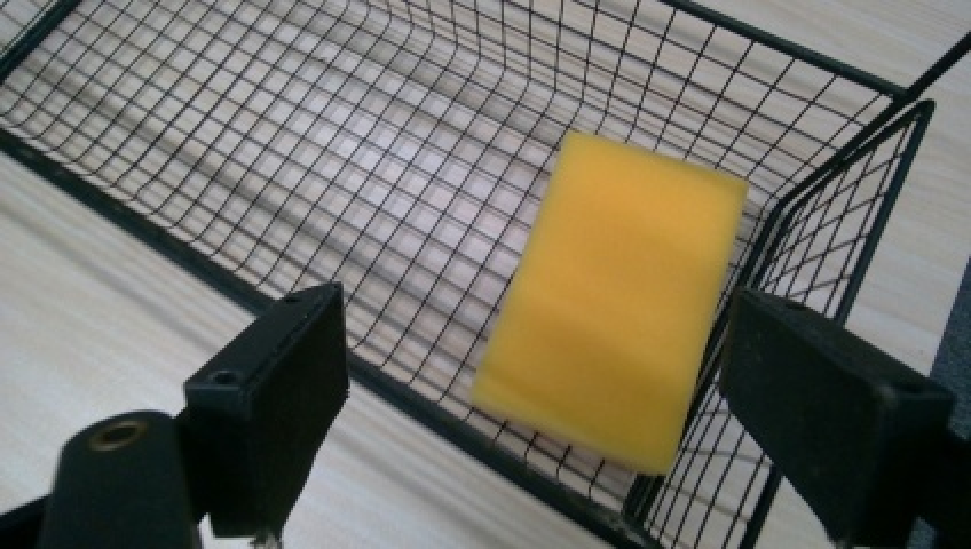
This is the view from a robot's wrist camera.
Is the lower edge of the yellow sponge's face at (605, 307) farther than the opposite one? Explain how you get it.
Normal (right, down, forward): (-0.05, -0.29, -0.95)
Result: No
